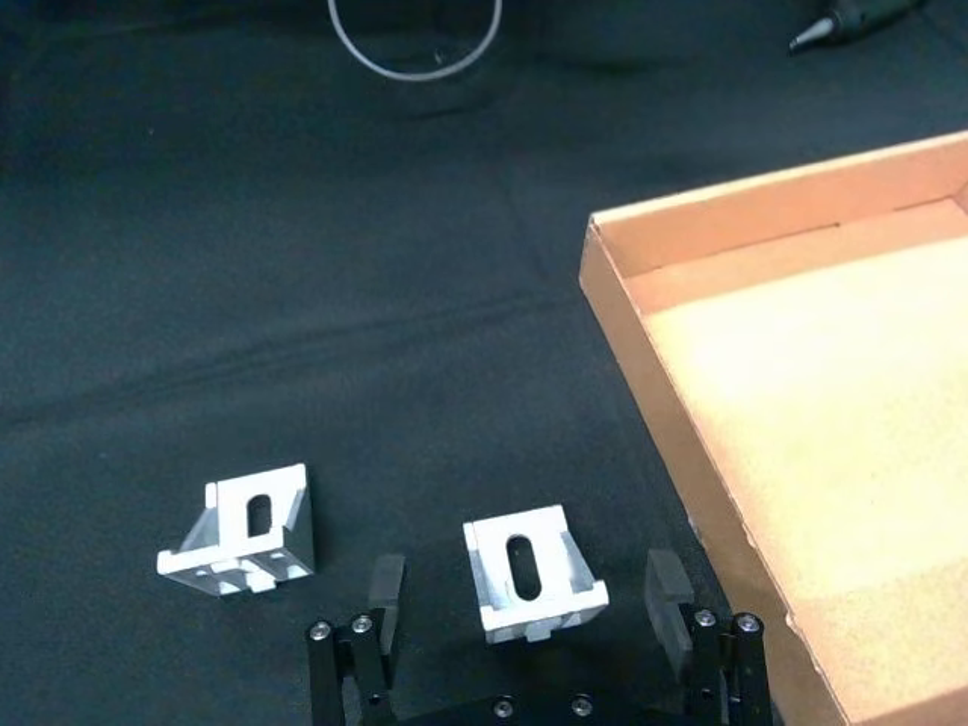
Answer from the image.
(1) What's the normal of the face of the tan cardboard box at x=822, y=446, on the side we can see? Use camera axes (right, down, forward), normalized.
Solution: (0.00, -0.50, -0.86)
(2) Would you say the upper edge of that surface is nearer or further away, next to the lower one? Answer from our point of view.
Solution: further away
